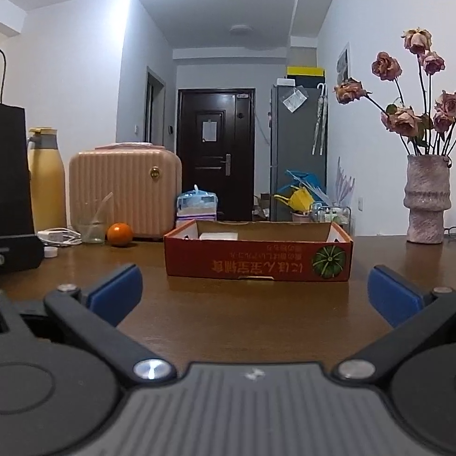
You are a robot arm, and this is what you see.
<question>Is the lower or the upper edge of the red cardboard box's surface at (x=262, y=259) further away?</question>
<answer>Lower</answer>
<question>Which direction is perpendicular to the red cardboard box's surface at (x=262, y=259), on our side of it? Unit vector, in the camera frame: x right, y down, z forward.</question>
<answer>[-0.16, 0.22, -0.96]</answer>
